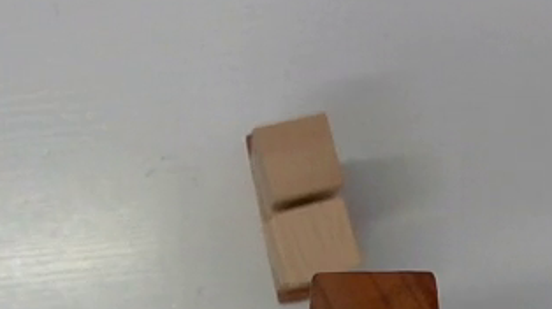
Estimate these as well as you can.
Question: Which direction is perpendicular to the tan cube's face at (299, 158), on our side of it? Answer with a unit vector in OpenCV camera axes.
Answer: (0.03, -0.18, -0.98)

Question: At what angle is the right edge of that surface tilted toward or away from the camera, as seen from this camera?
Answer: away by 4°

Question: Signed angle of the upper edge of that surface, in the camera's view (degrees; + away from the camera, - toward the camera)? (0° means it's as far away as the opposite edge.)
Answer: 10

